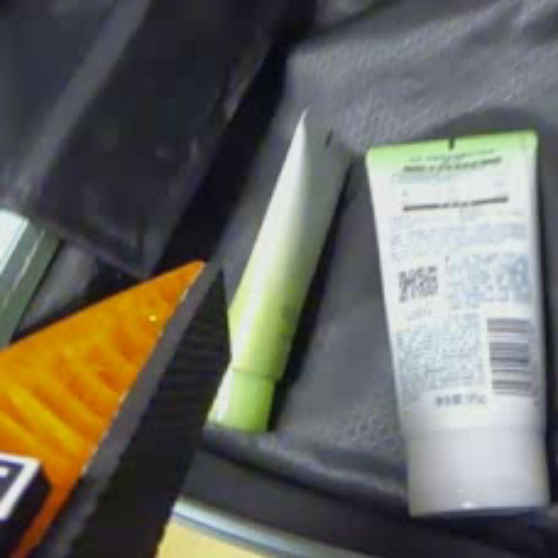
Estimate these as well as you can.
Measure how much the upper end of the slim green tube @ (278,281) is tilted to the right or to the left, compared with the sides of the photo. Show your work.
Ends: upper (321,129); lower (238,432)
Result: 15° right
